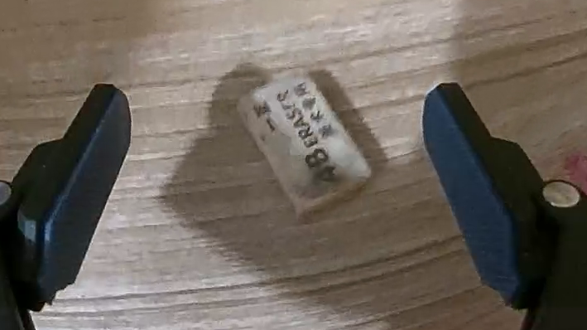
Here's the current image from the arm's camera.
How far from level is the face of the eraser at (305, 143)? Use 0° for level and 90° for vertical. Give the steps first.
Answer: Normal (right, down, forward): x=0.04, y=-0.31, z=-0.95
Up: x=0.03, y=-0.31, z=-0.95
Result: 1°
